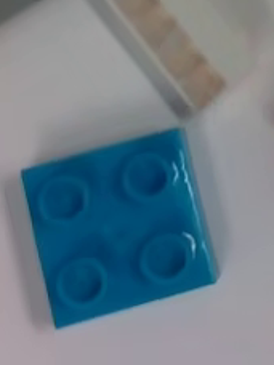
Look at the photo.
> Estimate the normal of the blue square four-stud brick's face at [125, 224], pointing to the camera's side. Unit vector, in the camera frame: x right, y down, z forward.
[-0.15, 0.02, -0.99]
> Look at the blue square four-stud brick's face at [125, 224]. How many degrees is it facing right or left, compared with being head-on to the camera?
9° left.
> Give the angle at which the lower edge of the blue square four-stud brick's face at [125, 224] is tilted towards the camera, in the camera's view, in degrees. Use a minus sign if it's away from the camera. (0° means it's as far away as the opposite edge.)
-3
